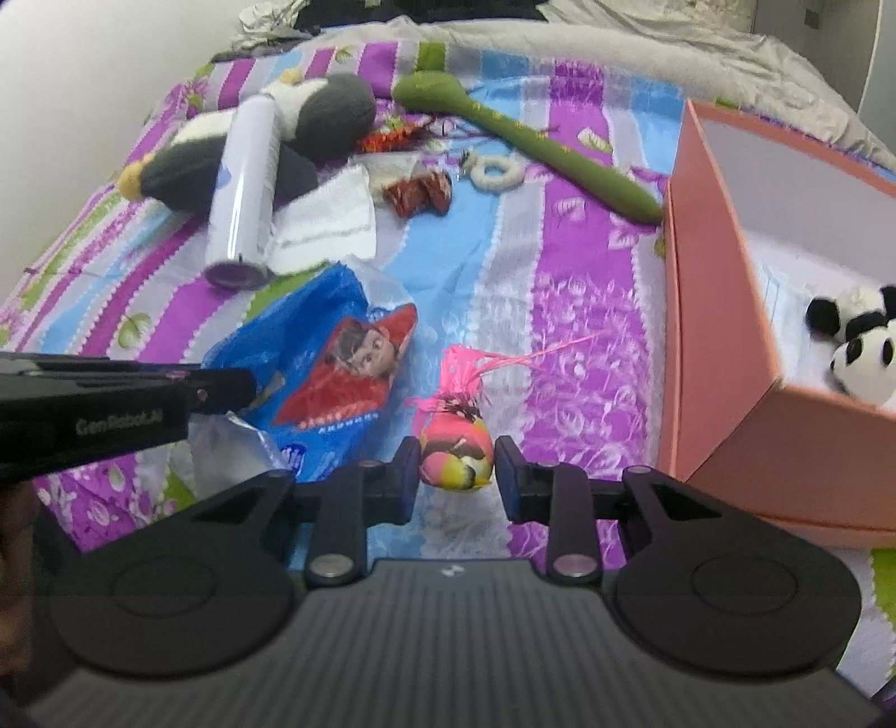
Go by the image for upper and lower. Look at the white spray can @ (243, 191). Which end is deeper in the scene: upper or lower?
upper
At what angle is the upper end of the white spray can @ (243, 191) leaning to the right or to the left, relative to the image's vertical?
8° right
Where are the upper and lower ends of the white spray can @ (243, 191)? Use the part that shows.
(261, 94) and (234, 289)
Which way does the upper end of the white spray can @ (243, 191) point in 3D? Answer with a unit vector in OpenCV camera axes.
x=-0.13, y=-0.97, z=0.21
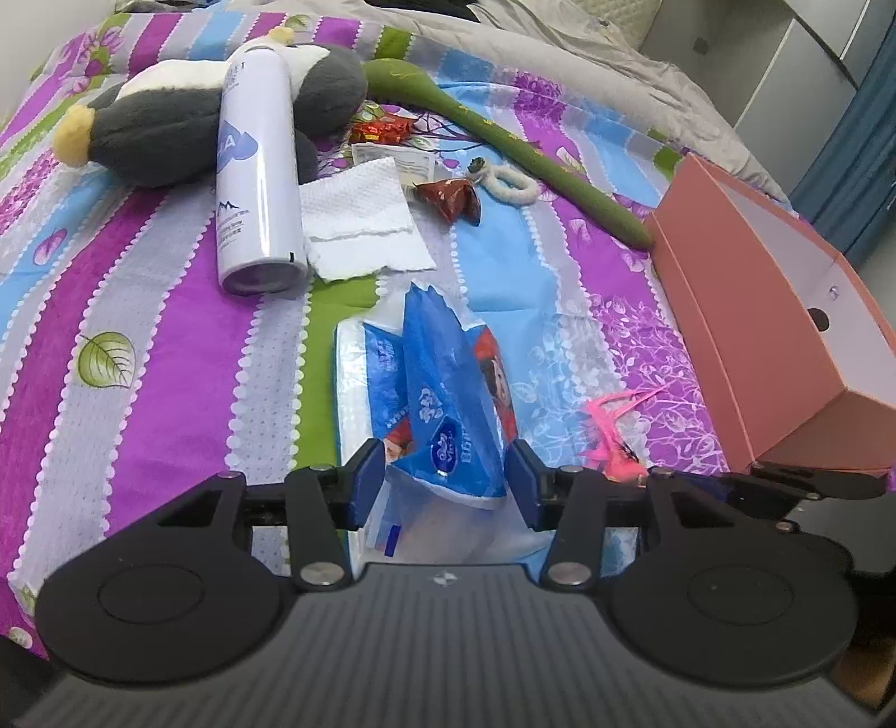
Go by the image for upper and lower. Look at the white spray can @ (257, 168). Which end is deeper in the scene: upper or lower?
upper
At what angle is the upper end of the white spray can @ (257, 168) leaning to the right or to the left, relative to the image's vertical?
3° left
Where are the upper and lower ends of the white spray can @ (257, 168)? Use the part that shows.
(255, 46) and (270, 292)
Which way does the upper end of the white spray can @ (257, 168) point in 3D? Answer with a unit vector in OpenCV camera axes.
x=-0.26, y=-0.96, z=0.10
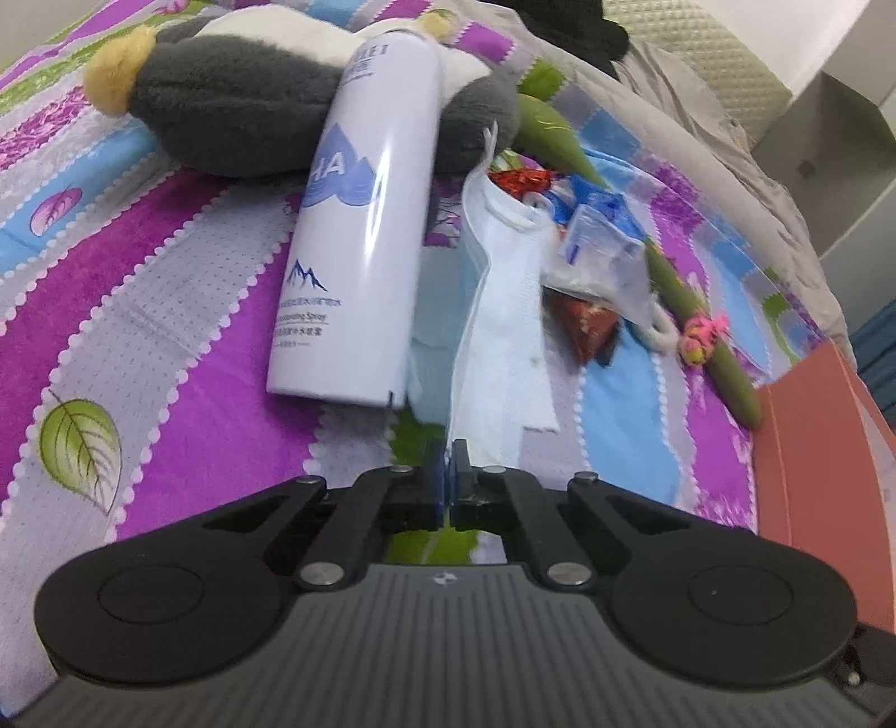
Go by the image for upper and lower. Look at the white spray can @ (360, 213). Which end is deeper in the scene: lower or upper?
upper
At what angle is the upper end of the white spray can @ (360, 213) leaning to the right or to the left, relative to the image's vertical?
9° right
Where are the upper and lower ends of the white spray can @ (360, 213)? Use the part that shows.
(397, 29) and (338, 402)
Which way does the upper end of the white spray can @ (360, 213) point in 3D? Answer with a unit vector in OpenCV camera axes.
x=0.05, y=-0.99, z=0.16
